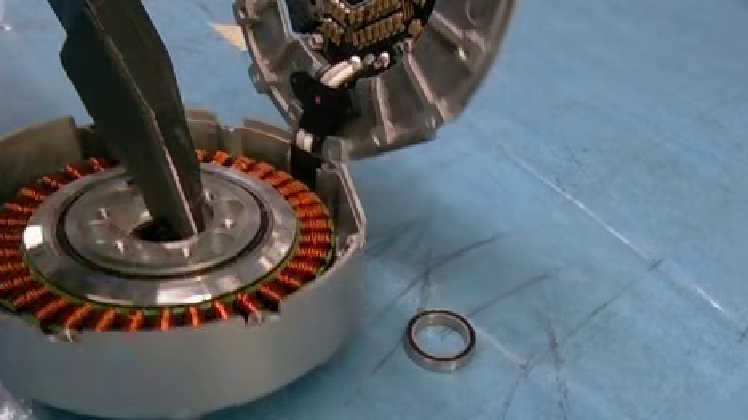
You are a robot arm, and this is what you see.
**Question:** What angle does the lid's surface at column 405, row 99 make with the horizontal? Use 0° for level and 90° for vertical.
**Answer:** 74°

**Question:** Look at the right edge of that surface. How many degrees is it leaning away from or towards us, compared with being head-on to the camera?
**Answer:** 42° towards

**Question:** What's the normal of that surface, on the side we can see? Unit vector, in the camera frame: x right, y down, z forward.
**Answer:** x=-0.71, y=0.12, z=-0.70

